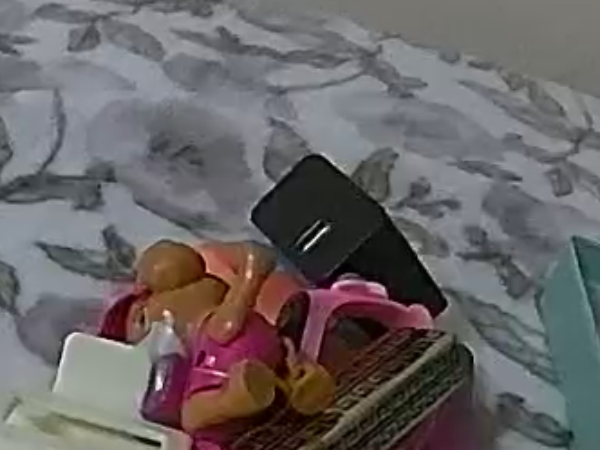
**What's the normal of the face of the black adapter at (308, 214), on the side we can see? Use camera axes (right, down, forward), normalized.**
[-0.51, -0.51, -0.69]

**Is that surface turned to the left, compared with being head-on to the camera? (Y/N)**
Y

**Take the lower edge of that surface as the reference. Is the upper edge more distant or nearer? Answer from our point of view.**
more distant

